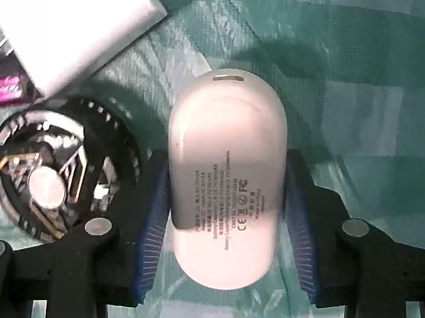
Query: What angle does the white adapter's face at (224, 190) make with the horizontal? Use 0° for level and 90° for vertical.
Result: 1°
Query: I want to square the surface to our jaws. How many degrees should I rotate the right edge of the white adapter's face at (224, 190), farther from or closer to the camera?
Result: Turn it 2° farther from the camera
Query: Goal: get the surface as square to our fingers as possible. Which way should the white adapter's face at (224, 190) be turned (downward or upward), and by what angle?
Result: Turn it 10° downward
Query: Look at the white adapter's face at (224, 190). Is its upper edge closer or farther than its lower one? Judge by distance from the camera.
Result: Closer
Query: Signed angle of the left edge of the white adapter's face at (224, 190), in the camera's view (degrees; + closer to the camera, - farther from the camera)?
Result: -3
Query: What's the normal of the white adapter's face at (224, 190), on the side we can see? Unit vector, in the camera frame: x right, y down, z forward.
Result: x=-0.07, y=0.32, z=-0.94
